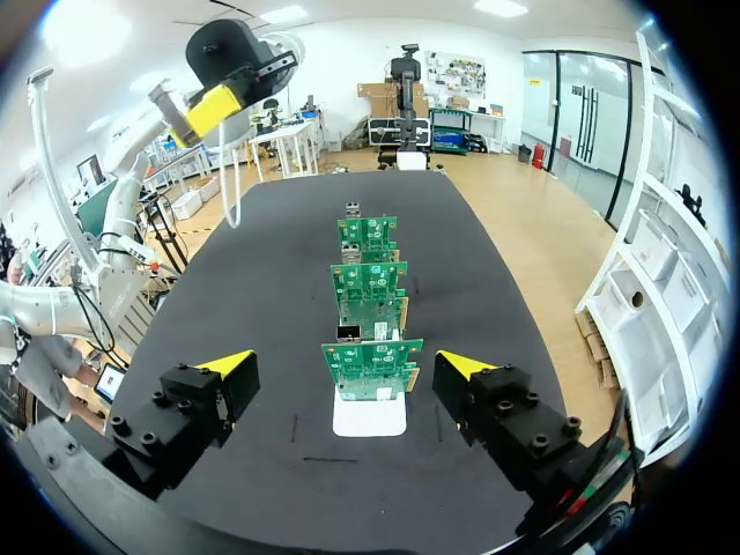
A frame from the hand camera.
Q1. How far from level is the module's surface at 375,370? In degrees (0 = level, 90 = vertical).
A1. 89°

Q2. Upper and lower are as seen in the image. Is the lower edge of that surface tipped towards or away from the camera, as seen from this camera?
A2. Away

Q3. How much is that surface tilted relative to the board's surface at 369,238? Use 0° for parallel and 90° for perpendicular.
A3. 2°

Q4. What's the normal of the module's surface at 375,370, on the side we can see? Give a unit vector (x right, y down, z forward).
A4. (0.03, 0.70, -0.71)

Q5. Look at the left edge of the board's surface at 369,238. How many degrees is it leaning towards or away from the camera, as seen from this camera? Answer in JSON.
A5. {"direction": "towards", "degrees": 1}

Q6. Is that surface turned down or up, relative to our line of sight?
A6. Down

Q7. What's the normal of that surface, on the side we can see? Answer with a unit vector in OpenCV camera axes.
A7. (0.01, 0.69, -0.73)

